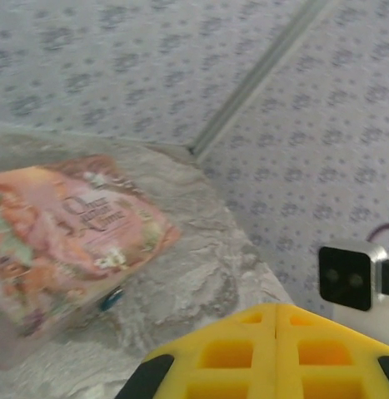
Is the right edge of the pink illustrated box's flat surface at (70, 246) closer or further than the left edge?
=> further
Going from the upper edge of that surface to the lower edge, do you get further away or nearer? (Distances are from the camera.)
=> nearer
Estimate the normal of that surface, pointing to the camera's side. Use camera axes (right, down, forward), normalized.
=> x=0.55, y=-0.62, z=-0.56
